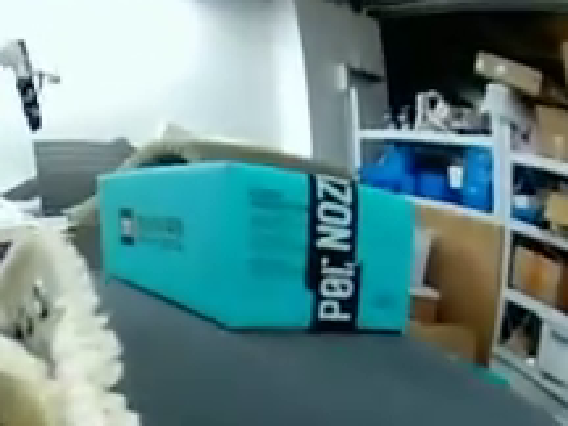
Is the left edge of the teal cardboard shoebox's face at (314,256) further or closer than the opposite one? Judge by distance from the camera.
Closer

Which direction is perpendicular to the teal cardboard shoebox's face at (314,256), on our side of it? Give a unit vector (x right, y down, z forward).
x=0.58, y=0.05, z=-0.81

